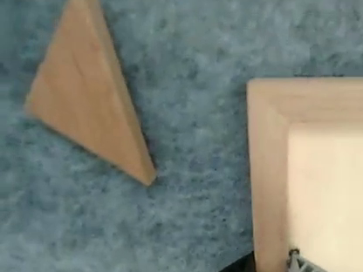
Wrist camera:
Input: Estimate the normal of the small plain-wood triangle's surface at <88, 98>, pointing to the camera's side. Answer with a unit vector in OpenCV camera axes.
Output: (-0.36, 0.33, -0.87)
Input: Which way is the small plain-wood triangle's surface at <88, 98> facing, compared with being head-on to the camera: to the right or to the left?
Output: Left.
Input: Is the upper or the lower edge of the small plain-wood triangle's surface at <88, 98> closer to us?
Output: Upper.
